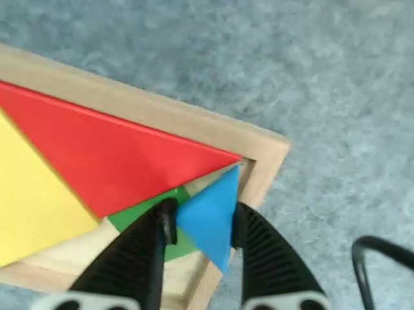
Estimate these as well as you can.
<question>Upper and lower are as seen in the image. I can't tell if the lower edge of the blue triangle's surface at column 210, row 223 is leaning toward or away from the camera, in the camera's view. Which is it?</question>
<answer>Away</answer>
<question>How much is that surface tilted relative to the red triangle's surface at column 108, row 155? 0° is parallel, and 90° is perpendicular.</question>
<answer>17°</answer>
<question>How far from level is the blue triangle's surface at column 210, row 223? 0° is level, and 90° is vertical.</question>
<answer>17°</answer>
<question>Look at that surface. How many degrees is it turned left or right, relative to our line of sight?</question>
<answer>Left by 7°</answer>
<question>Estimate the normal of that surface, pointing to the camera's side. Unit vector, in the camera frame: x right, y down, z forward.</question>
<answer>x=-0.13, y=0.20, z=-0.97</answer>
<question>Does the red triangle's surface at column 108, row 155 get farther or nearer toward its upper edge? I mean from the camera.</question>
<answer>Nearer</answer>
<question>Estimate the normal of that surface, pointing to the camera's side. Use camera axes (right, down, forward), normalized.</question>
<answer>x=-0.05, y=0.47, z=-0.88</answer>
